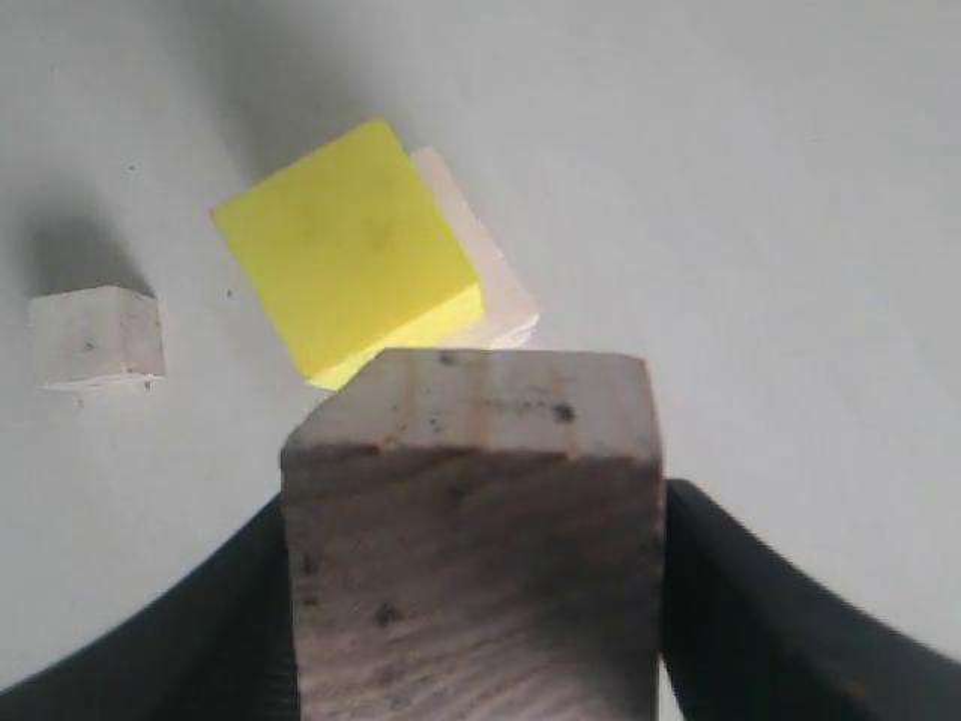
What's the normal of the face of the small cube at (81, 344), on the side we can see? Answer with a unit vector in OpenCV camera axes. [-0.02, -0.09, -1.00]
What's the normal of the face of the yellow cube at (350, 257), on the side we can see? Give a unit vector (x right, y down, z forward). [-0.02, -0.08, -1.00]
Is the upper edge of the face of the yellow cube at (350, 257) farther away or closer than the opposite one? Farther away.
